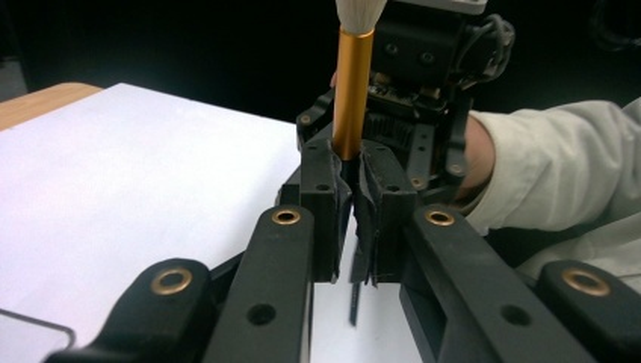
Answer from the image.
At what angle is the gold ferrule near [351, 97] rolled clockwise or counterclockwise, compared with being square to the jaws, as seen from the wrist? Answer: clockwise by 2°
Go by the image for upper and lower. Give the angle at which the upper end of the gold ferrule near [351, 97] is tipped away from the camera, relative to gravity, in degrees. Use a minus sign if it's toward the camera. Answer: -9
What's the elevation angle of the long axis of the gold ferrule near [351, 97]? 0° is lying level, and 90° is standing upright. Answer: 79°
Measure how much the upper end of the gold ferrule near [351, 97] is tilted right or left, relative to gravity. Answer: left by 7°
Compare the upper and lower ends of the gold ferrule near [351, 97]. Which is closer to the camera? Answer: upper
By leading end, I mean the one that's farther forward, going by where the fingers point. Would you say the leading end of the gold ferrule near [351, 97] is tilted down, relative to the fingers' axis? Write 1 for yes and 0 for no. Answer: 1
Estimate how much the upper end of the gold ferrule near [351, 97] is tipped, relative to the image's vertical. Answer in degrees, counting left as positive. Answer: -6
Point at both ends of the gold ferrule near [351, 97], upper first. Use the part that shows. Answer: [358, 29] and [344, 159]
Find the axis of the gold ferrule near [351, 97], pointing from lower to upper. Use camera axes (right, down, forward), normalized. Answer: [0.03, -0.75, -0.66]
